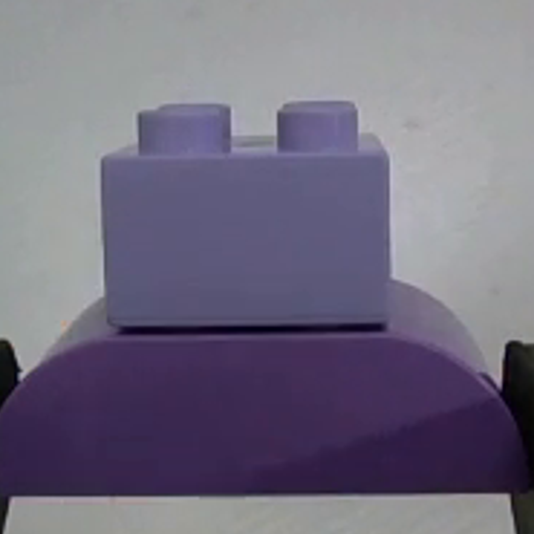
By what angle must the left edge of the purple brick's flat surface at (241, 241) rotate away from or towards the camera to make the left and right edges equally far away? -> 0 degrees.
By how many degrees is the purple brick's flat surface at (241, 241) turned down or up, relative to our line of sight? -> 10 degrees down.
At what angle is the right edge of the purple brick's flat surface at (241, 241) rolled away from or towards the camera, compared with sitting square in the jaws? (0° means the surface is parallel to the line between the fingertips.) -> 3 degrees away from the camera.
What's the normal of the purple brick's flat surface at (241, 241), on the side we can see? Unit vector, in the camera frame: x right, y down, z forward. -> x=0.02, y=0.20, z=-0.98
